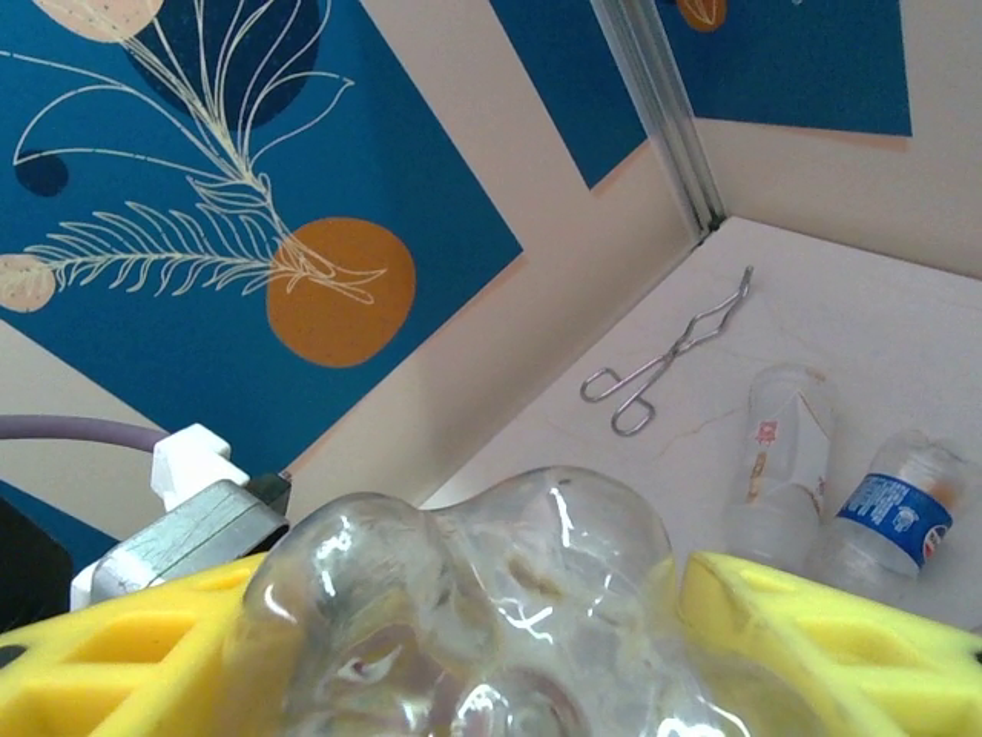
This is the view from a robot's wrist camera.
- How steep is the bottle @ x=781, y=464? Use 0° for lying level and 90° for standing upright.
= 3 deg
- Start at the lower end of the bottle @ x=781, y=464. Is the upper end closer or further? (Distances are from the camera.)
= further
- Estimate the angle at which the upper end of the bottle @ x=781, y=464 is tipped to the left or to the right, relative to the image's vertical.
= right by 8 deg
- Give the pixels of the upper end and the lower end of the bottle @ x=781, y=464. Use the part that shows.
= x=796, y=364 and x=766, y=565
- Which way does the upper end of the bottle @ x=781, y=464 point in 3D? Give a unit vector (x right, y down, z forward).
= (0.35, -0.81, 0.47)
